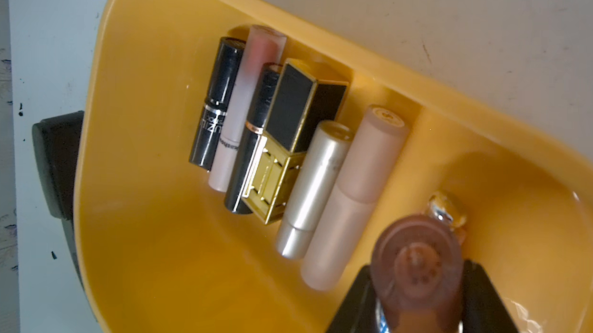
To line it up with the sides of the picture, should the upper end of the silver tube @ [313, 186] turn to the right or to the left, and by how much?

turn it to the left by 21 degrees

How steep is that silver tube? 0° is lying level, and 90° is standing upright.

0 degrees

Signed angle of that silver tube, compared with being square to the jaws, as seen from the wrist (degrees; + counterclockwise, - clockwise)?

-25

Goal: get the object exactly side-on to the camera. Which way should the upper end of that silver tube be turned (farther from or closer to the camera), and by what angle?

turn it farther from the camera by 34 degrees

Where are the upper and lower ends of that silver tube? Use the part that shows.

[337, 123] and [285, 257]

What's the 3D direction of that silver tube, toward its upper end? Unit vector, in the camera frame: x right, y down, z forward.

[0.28, -0.81, -0.51]

